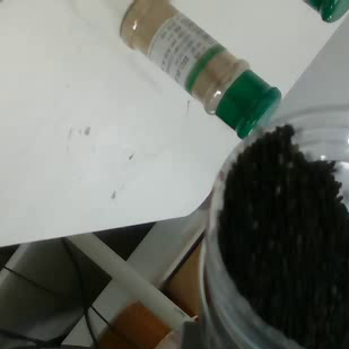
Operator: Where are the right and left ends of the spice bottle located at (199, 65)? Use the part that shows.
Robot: (266, 121) and (129, 6)
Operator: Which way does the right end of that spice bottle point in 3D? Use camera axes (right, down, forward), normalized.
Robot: (0.73, 0.63, -0.26)
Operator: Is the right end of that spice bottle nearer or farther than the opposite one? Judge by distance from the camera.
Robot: Nearer
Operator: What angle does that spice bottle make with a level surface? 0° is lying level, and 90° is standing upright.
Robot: 89°
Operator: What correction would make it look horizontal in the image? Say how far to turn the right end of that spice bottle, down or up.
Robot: Turn it 40° up
